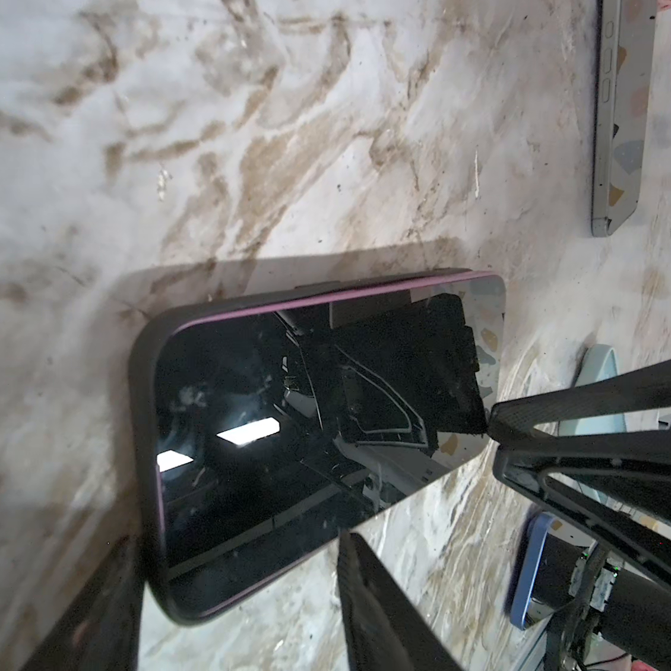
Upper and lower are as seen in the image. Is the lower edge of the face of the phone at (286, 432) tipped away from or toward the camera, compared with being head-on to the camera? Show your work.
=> Normal (right, down, forward): (0.73, 0.10, -0.68)
Result: Away.
